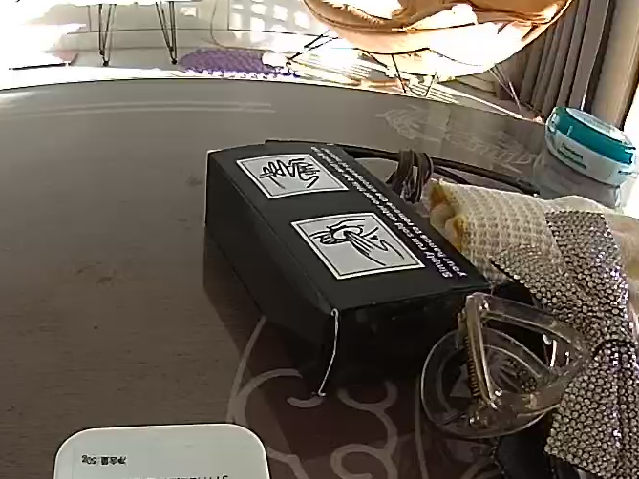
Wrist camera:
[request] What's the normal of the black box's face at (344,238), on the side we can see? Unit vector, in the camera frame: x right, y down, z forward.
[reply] (0.14, -0.83, -0.54)
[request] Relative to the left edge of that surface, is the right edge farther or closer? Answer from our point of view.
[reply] farther
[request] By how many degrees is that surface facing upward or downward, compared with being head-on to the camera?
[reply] 58 degrees upward
